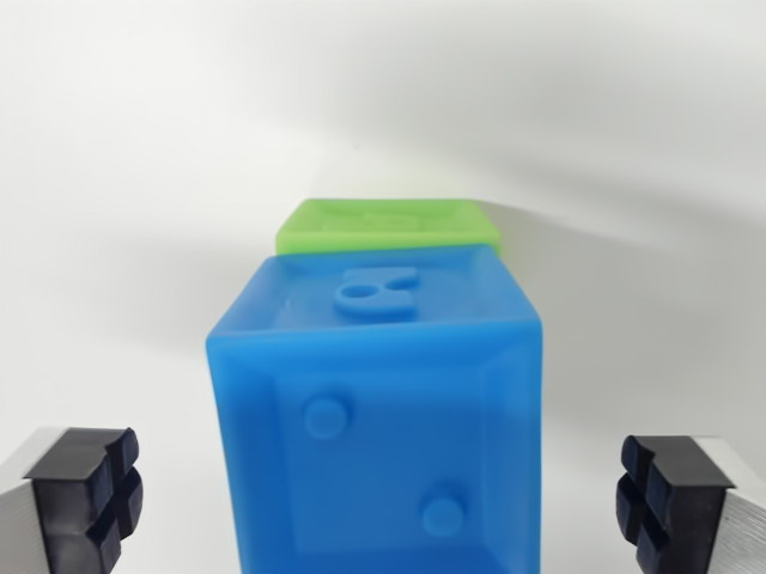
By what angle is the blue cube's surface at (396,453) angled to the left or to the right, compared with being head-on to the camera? right by 1°
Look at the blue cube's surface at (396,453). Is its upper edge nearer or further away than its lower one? nearer
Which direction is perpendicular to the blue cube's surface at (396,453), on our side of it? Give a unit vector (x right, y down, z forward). (-0.01, 0.27, -0.96)
